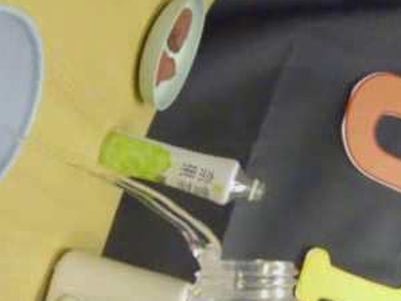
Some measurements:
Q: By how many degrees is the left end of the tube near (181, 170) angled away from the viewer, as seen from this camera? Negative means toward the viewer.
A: 10
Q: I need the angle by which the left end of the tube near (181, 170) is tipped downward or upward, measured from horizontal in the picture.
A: 16° up
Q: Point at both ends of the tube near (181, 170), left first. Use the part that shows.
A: (100, 148) and (261, 194)
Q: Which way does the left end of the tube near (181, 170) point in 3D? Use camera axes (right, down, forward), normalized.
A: x=-0.94, y=-0.32, z=0.14
